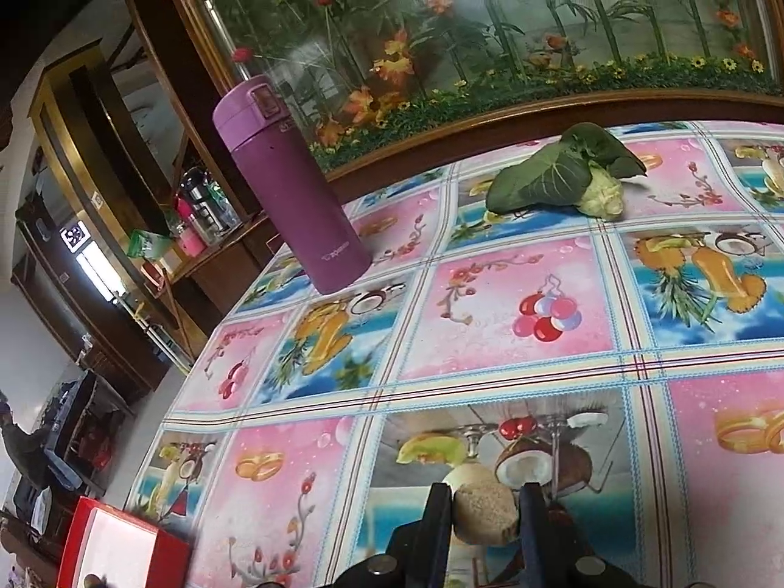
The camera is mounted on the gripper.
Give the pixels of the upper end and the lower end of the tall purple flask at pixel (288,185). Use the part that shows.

(228,91) and (353,281)

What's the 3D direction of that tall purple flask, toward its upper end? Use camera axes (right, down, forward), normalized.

x=-0.47, y=-0.74, z=-0.48

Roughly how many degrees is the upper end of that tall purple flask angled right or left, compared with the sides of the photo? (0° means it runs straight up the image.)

33° left

